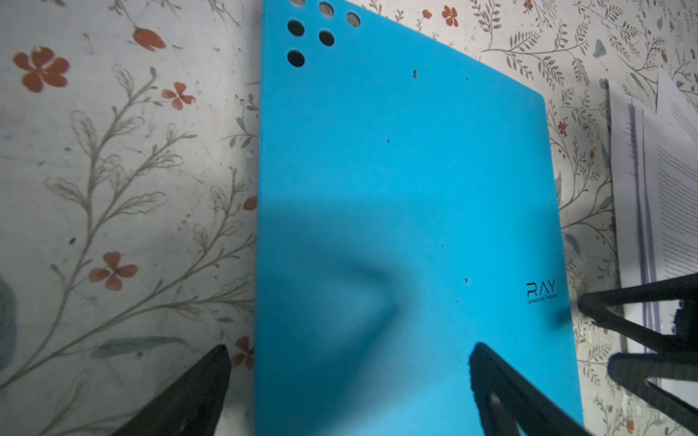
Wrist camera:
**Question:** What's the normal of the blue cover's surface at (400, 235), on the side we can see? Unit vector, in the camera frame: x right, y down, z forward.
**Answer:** (0.39, -0.11, -0.92)

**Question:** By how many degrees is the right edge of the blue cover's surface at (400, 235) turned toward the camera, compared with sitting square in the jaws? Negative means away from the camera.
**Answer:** -22

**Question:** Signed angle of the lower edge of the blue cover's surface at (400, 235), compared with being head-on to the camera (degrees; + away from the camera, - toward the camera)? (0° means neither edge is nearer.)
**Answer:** -3

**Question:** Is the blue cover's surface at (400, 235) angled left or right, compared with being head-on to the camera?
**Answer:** right

